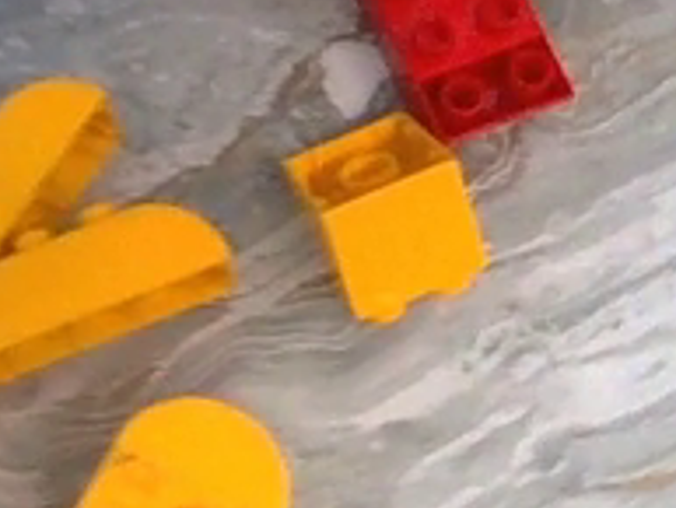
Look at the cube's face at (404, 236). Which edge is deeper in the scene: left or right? The right edge.
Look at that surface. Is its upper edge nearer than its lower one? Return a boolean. True
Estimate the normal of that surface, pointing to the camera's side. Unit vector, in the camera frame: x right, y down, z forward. x=0.27, y=0.38, z=-0.89
